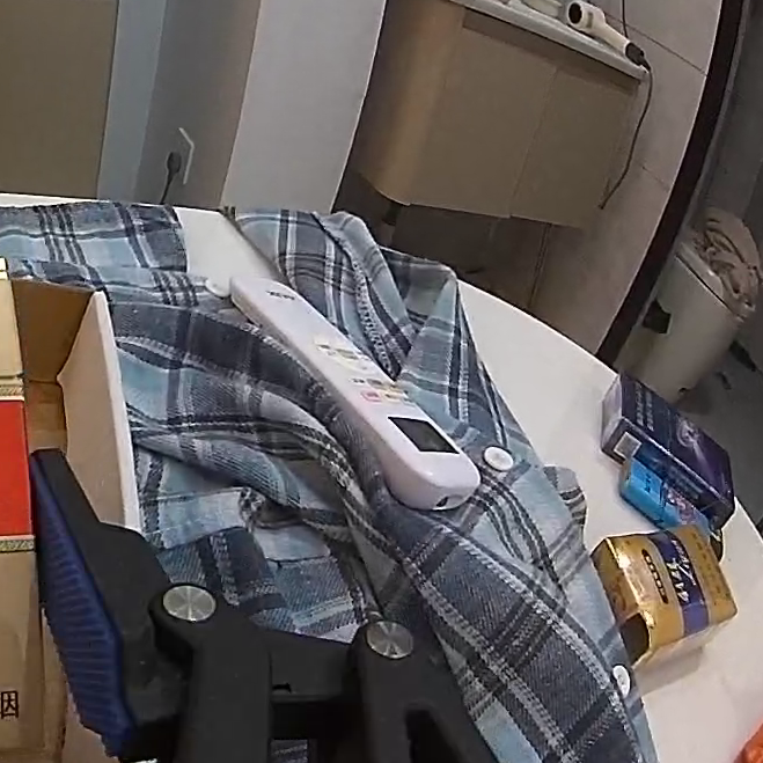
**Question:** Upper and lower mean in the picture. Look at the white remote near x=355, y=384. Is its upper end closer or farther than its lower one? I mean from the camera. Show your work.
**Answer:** Ends: upper x=240, y=265; lower x=459, y=510
Axis, lower to upper (right, down, forward): [-0.57, -0.54, 0.62]
Result: farther

